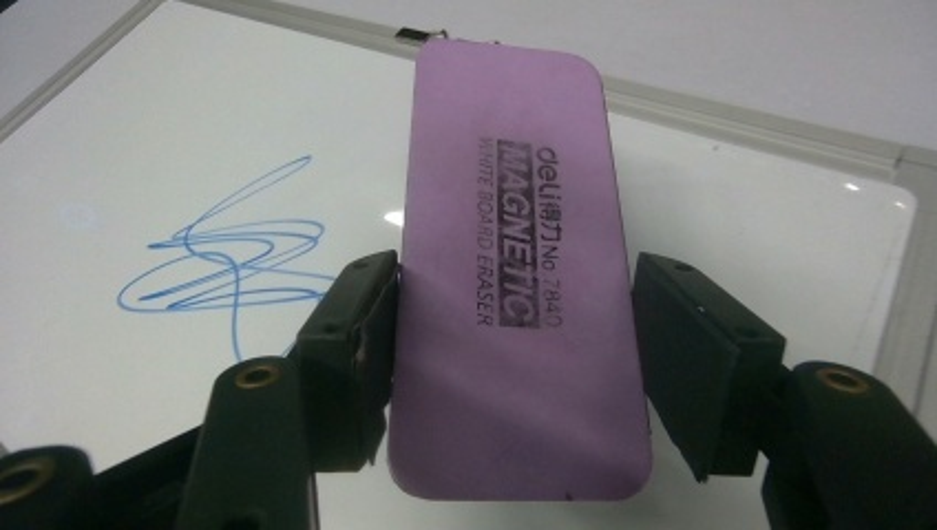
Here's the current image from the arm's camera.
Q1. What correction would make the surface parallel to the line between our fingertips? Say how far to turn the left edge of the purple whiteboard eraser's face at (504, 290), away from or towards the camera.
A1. turn it 3° away from the camera

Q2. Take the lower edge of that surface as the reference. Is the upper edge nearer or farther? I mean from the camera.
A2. farther

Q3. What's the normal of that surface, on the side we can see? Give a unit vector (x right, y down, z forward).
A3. (0.05, -0.36, -0.93)

